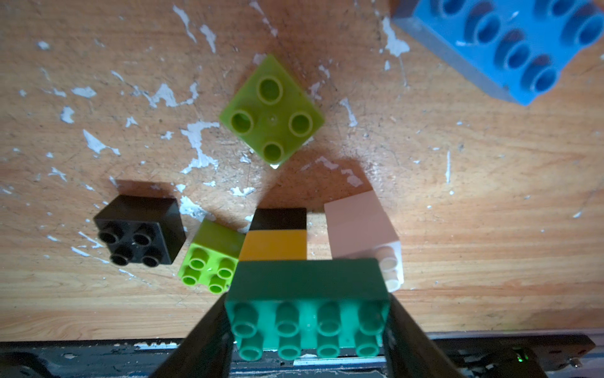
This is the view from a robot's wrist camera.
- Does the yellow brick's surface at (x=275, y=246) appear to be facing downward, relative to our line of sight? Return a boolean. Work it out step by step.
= Normal (right, down, forward): x=-0.02, y=-0.86, z=-0.51
Result: false
